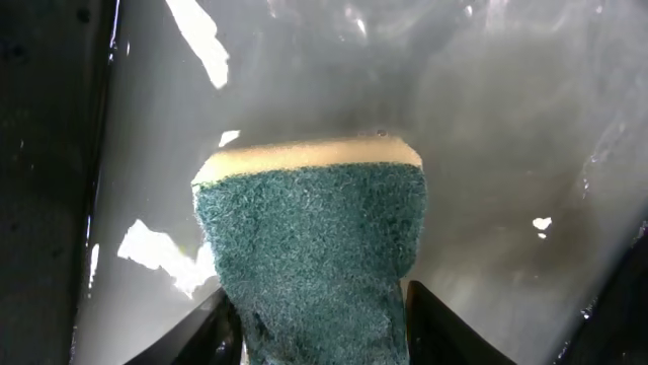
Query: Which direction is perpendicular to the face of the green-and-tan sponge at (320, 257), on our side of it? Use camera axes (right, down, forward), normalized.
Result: (-0.01, 0.28, -0.96)
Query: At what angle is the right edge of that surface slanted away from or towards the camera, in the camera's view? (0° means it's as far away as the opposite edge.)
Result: Towards by 1 degree
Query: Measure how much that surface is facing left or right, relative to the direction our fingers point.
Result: 0 degrees
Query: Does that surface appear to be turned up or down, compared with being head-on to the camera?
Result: Down
